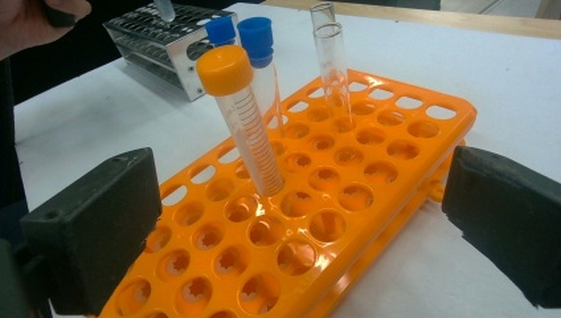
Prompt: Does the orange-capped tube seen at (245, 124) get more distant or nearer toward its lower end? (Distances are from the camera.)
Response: More distant.

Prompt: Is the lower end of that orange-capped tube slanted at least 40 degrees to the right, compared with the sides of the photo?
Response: No.

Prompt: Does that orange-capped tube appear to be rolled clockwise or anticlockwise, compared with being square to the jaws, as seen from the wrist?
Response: Anticlockwise.

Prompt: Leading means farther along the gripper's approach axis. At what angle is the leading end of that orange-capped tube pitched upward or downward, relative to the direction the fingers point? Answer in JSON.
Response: {"direction": "down", "degrees": 58}

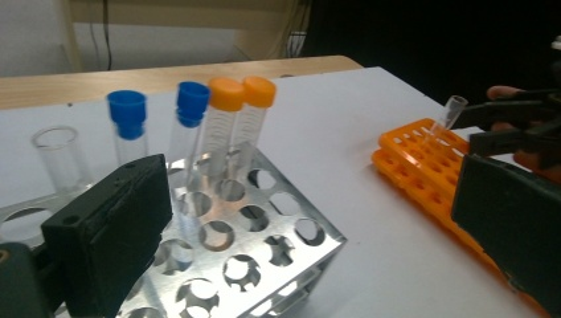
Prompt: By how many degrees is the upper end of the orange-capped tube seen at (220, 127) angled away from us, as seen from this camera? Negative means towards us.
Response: -33

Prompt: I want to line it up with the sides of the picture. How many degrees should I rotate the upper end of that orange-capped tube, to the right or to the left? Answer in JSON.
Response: {"turn": "left", "degrees": 10}

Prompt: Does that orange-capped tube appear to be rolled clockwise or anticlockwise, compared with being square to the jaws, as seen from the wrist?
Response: Clockwise.

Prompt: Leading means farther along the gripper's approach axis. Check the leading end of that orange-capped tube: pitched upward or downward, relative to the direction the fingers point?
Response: Down.

